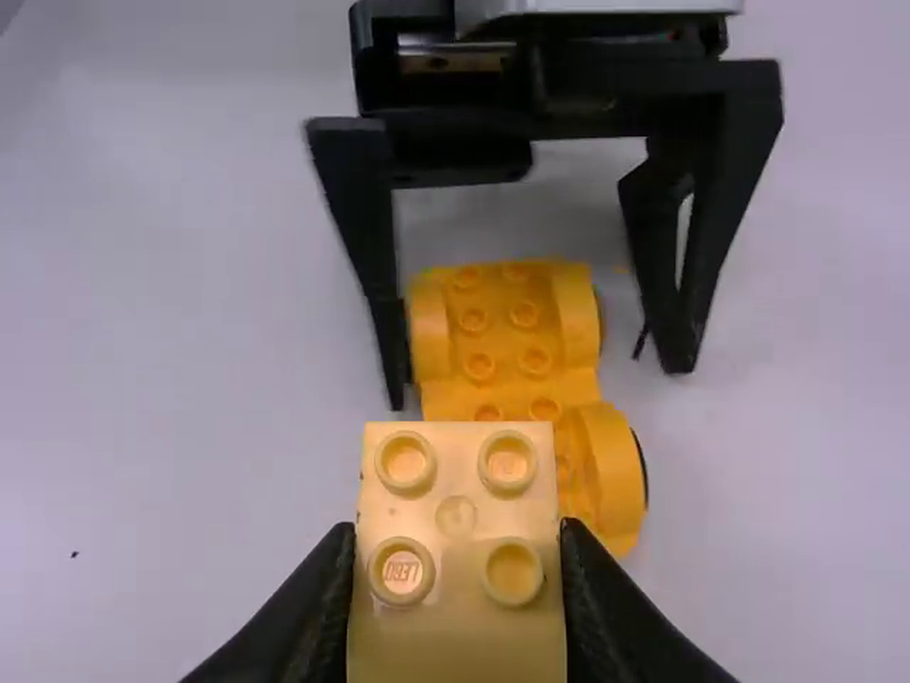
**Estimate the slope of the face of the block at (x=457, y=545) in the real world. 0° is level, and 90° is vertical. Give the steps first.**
Normal (right, down, forward): [-0.04, -0.41, -0.91]
Up: [-0.02, -0.50, -0.86]
Result: 6°

